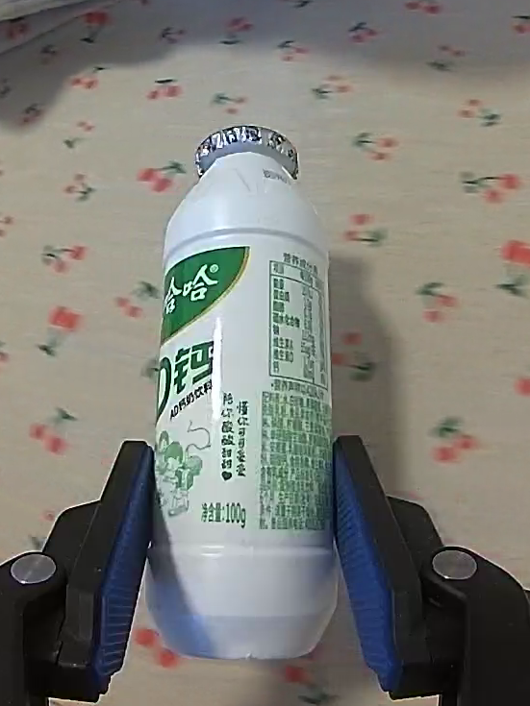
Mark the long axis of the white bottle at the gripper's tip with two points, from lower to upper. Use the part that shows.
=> (242,658) and (248,126)
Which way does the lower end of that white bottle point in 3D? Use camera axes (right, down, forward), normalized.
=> [0.00, 0.95, -0.32]
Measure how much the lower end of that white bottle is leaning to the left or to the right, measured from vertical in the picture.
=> 1° to the left
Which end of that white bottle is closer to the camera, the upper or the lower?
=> the lower end
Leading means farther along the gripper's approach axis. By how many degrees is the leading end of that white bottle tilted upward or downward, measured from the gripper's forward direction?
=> 52° upward
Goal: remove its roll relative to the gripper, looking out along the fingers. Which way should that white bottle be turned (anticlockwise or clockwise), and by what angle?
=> turn it 1° anticlockwise
